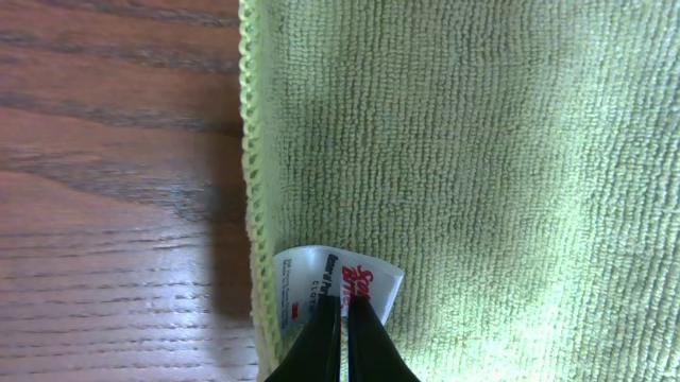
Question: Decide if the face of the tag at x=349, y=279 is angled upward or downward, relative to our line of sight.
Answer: downward

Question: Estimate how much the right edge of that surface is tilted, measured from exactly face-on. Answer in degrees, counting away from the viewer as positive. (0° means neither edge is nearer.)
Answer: 4

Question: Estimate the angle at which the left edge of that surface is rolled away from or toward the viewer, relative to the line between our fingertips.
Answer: toward the viewer by 3°

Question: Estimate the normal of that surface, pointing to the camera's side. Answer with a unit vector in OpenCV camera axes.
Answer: (0.04, 0.18, -0.98)

